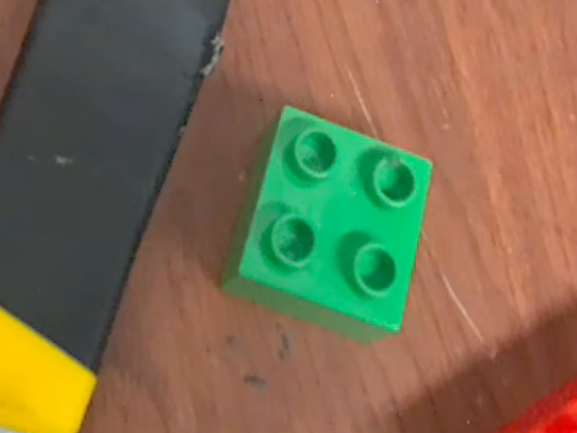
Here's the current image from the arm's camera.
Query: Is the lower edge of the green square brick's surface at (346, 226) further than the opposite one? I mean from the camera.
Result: Nope
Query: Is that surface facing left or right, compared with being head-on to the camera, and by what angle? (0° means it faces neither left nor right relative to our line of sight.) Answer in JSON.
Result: {"direction": "right", "degrees": 15}
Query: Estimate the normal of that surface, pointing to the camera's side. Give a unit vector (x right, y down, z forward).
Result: x=0.20, y=-0.20, z=-0.96
